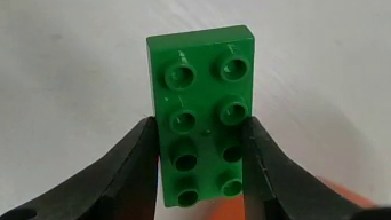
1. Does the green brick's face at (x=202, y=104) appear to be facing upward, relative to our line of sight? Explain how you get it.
Normal (right, down, forward): (0.28, 0.50, -0.82)
Result: no
